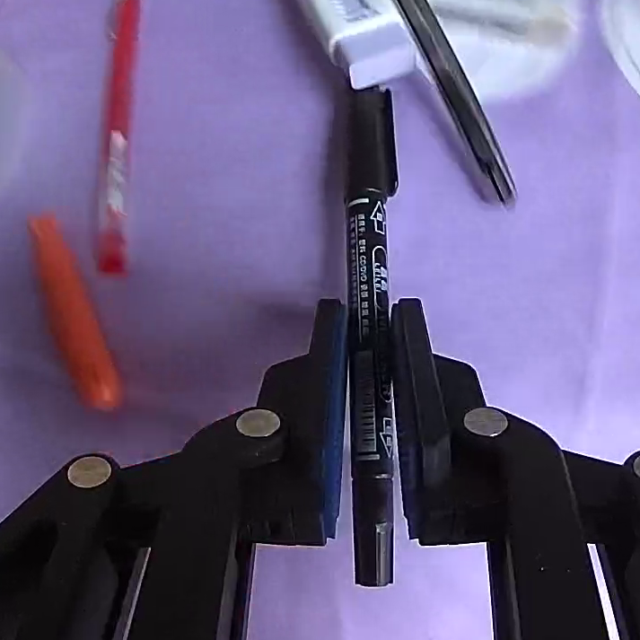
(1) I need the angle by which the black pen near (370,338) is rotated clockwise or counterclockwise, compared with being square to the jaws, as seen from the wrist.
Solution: CCW by 2°
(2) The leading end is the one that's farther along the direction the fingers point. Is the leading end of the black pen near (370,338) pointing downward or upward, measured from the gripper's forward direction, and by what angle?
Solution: Up by 48°
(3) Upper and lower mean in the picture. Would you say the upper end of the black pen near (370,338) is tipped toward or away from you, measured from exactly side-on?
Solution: Away
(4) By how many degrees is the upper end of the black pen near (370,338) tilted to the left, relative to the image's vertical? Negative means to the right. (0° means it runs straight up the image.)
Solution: 1
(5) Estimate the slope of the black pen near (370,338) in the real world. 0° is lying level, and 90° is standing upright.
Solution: 2°
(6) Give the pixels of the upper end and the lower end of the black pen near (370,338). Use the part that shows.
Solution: (364,87) and (376,585)
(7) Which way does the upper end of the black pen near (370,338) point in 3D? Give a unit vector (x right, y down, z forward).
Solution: x=0.01, y=-0.98, z=0.20
